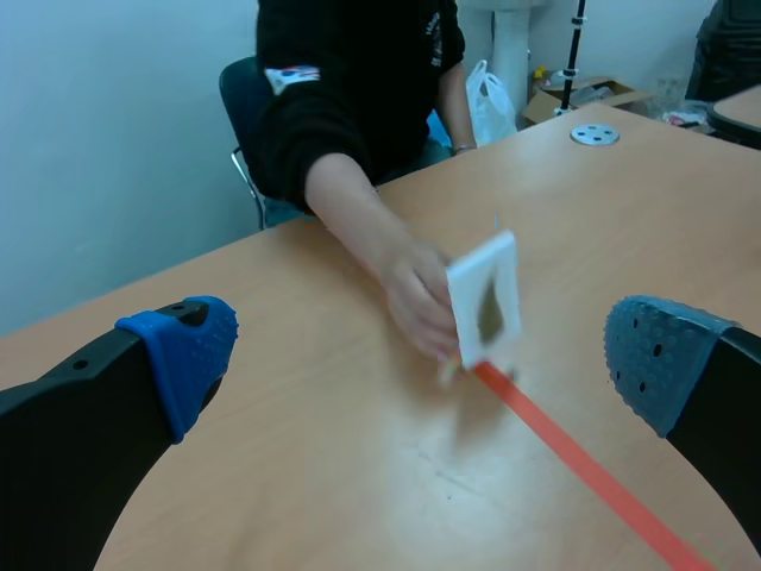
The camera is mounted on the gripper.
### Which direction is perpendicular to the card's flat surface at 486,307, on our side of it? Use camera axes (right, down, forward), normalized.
(0.57, 0.30, -0.77)

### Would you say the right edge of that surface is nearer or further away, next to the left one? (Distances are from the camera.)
further away

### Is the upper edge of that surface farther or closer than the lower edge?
closer

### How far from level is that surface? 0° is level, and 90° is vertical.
78 degrees

